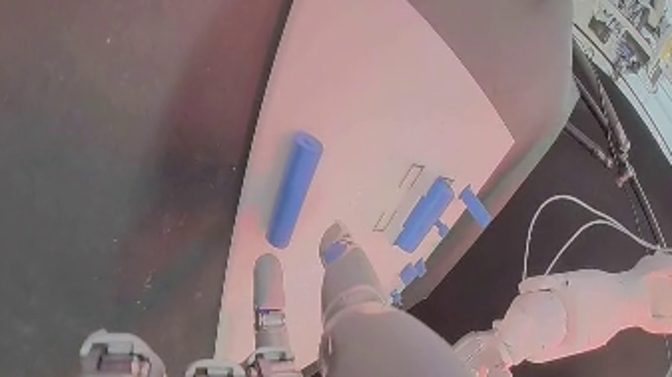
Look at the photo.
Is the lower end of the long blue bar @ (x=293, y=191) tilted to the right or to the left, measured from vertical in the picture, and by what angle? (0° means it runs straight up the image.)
To the left by 18°.
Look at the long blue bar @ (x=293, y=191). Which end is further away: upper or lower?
The lower end.
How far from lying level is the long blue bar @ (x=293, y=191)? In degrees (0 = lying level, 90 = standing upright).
2°.
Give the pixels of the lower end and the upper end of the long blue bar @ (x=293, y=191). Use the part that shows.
(x=275, y=247) and (x=312, y=135)
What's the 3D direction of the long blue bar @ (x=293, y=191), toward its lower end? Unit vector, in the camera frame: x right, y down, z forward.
x=-0.42, y=0.79, z=0.45
